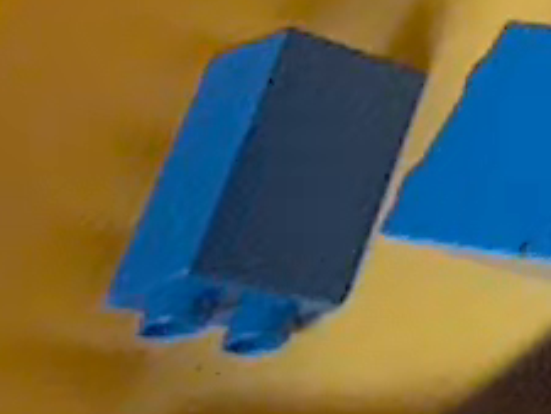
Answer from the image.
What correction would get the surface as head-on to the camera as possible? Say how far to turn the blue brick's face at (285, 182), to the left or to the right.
Turn it to the left by 42 deg.

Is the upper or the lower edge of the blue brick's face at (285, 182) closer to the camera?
The lower edge.

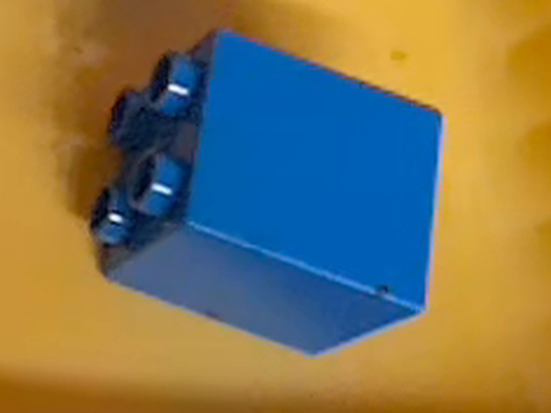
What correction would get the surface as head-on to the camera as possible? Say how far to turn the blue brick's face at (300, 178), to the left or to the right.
Turn it to the left by 29 deg.

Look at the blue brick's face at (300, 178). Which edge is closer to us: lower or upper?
The lower edge.

